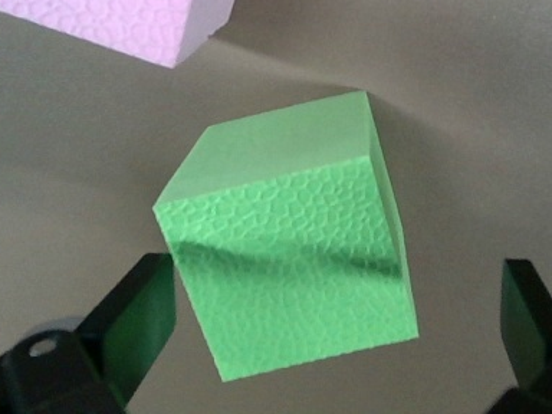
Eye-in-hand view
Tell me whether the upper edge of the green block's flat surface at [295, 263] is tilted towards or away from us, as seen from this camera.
towards
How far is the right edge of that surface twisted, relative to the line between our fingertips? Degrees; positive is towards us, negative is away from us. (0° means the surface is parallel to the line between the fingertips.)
-2
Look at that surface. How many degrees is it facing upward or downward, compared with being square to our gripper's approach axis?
10° down
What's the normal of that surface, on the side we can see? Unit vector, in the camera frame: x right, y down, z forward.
[-0.12, 0.47, -0.88]
